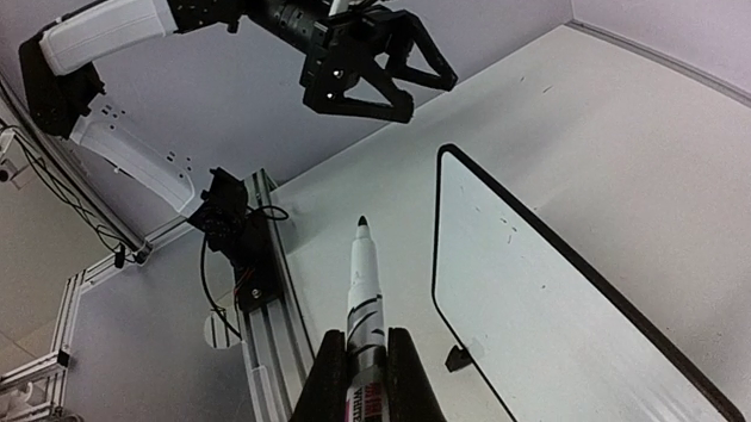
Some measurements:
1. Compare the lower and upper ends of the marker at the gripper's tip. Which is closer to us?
the lower end
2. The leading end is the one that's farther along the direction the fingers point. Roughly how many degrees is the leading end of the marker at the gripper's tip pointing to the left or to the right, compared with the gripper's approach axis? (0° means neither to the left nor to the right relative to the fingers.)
0 degrees
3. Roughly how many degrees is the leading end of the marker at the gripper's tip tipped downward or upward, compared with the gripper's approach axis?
5 degrees downward
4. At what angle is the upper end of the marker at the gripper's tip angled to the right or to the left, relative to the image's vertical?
0 degrees
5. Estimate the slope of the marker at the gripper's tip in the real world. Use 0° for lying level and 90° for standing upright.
14 degrees
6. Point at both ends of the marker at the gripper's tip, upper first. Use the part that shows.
(365, 216) and (366, 421)
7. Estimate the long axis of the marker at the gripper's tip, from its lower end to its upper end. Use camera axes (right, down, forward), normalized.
(-0.02, -0.53, 0.85)
